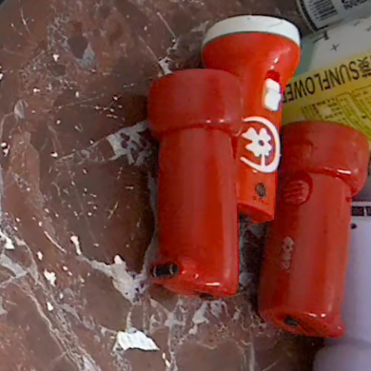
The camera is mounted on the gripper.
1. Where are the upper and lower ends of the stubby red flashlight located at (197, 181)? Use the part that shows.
(199, 69) and (195, 295)
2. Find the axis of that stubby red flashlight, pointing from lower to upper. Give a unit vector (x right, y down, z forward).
[0.04, -0.95, 0.31]
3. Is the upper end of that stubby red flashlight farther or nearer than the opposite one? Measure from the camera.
Farther
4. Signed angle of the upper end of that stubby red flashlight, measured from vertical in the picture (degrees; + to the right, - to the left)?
1
